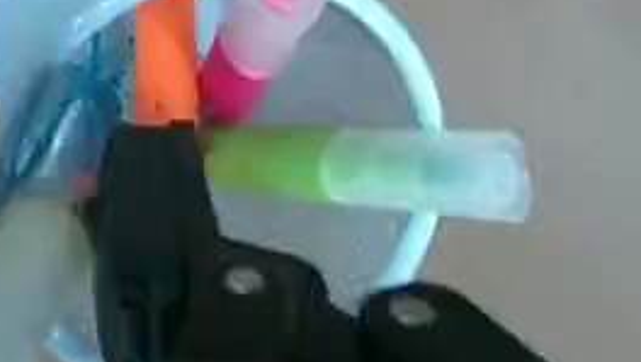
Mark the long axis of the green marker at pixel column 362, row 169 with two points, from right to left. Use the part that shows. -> column 530, row 181 and column 206, row 157
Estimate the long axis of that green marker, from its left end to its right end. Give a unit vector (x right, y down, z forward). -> (0.88, 0.05, -0.46)
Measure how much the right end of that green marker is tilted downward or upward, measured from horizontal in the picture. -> 4 degrees down
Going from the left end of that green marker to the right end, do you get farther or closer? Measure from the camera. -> closer
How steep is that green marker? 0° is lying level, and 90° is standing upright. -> 47 degrees
